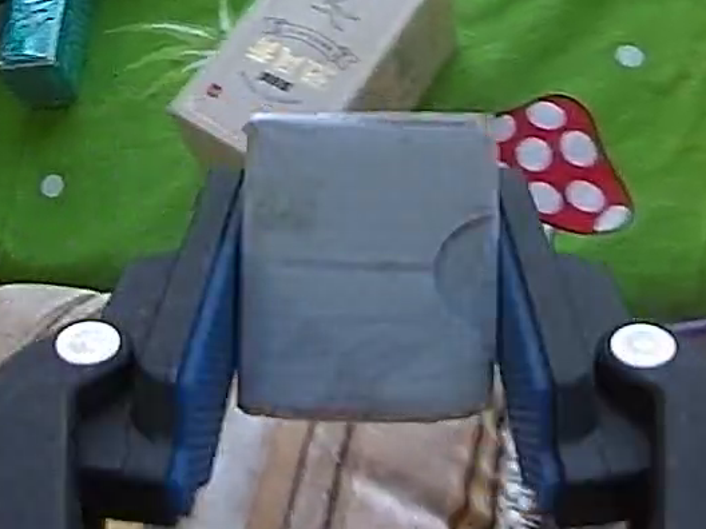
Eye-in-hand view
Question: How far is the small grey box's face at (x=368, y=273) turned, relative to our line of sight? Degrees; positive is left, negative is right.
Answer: 2

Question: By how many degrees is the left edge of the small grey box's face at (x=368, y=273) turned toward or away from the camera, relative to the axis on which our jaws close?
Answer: Away by 2 degrees

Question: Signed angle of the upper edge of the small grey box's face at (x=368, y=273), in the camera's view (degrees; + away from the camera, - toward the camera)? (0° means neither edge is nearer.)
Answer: 0

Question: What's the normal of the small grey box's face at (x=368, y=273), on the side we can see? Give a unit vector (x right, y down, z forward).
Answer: [-0.05, 0.00, -1.00]

